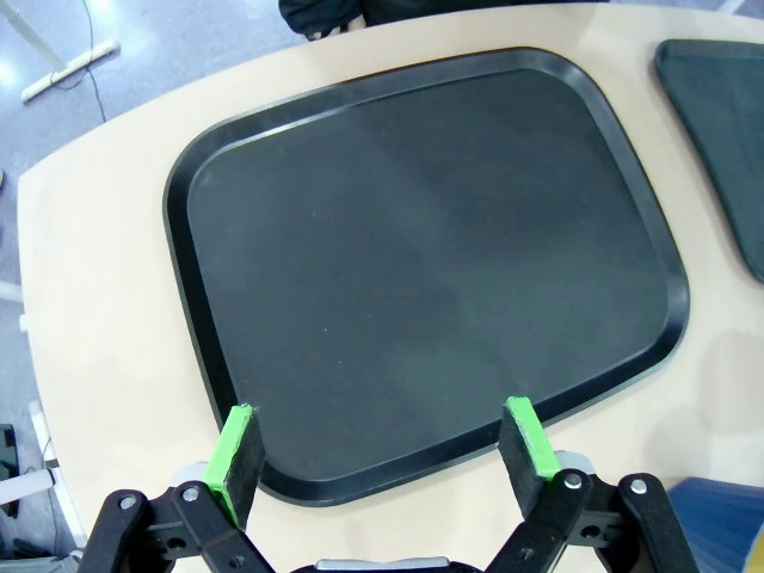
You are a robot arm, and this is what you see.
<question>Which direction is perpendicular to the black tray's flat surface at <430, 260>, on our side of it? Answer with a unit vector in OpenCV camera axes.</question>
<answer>(0.04, -0.17, -0.99)</answer>
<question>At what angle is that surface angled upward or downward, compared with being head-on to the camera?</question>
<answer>13 degrees up</answer>
